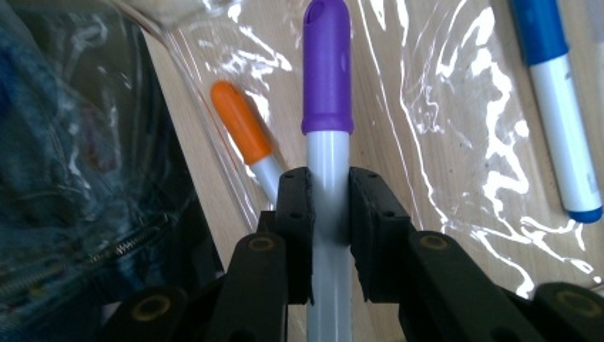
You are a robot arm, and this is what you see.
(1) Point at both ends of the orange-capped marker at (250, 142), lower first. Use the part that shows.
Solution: (282, 199) and (217, 81)
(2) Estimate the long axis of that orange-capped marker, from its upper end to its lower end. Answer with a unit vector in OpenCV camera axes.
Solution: x=0.48, y=0.88, z=0.07
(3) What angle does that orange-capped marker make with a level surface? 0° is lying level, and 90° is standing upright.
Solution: 4 degrees
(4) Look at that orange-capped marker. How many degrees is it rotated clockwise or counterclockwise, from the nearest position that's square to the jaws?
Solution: counterclockwise by 29 degrees
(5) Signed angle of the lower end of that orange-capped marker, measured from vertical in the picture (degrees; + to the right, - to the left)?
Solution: 29
